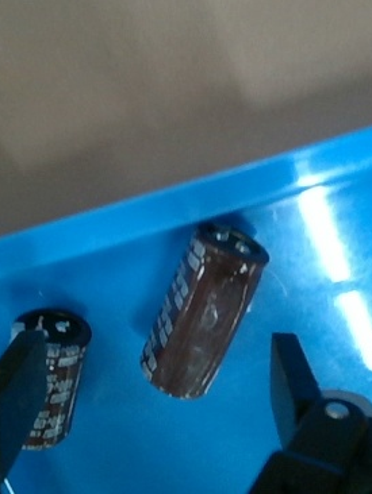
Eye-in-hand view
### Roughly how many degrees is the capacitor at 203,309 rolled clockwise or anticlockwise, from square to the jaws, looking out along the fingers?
clockwise by 21 degrees

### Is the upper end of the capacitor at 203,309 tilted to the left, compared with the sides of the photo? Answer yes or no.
no

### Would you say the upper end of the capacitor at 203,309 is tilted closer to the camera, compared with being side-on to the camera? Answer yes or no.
yes

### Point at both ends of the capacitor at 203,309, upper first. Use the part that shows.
235,229 and 168,394

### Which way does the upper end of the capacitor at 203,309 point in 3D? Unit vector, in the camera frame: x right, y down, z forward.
(0.34, -0.87, -0.35)

